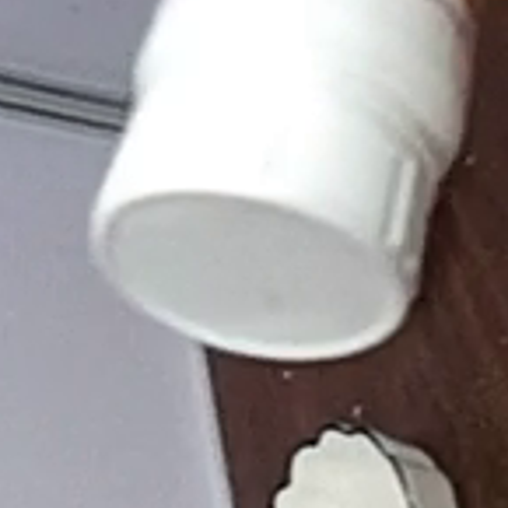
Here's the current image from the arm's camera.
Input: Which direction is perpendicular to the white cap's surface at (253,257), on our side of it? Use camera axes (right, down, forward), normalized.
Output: (-0.23, 0.81, -0.54)
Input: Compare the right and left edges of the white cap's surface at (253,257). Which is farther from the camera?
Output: Left
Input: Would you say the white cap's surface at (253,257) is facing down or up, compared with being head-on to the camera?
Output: Down
